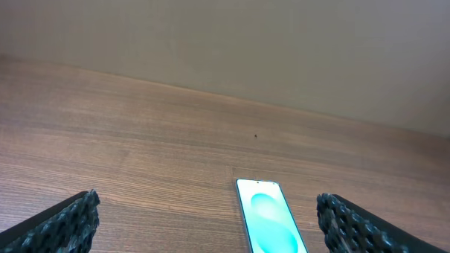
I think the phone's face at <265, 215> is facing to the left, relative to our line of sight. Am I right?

No.

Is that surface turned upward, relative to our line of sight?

Yes.

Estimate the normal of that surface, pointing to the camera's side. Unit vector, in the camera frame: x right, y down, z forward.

x=0.22, y=-0.83, z=-0.52

